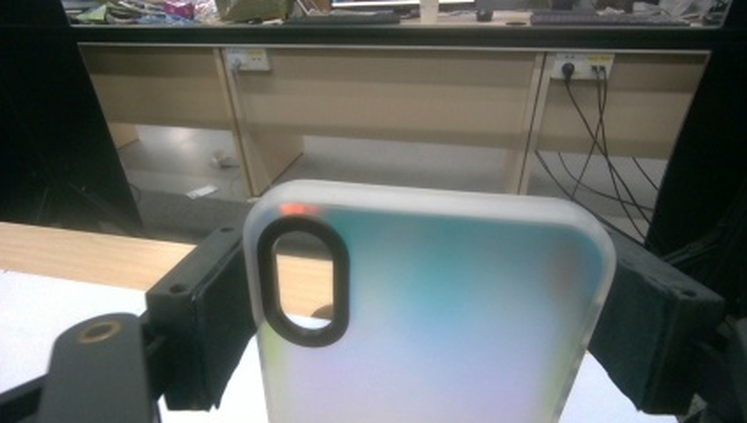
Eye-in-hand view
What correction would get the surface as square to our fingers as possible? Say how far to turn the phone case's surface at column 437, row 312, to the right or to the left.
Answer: turn it right by 4°
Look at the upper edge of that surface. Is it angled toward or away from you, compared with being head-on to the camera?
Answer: toward
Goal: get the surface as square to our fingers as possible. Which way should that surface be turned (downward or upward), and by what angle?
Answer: turn it up by 5°
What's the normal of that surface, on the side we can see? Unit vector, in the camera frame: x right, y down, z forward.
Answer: x=-0.07, y=0.38, z=-0.92
